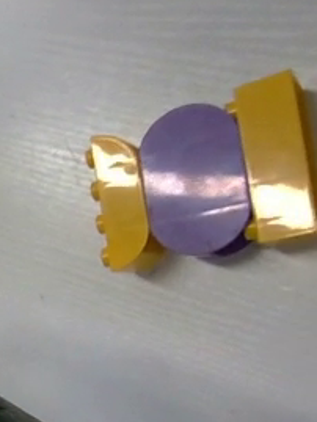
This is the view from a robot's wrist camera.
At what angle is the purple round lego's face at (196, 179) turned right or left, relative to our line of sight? Left by 14°
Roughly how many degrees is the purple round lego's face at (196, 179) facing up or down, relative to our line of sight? Up by 9°
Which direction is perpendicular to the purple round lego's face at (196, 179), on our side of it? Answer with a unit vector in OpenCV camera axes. (-0.28, -0.11, -0.95)
